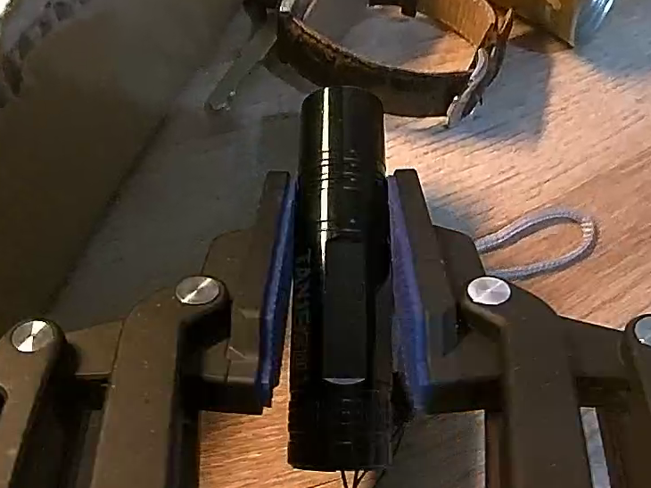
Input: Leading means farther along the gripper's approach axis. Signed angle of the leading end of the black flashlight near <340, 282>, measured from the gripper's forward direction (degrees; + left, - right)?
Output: -1
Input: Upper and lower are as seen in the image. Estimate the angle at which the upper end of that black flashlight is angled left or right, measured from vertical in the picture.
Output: Right by 1 deg.
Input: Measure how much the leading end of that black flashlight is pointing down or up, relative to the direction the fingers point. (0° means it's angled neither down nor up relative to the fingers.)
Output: Up by 34 deg.
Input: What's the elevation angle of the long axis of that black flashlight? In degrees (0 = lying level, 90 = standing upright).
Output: 4 deg.
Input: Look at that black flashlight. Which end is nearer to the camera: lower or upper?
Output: Lower.
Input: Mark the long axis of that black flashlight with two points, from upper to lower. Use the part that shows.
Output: <342, 87> and <338, 473>
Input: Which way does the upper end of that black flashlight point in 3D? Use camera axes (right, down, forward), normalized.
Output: [0.02, -0.94, 0.35]
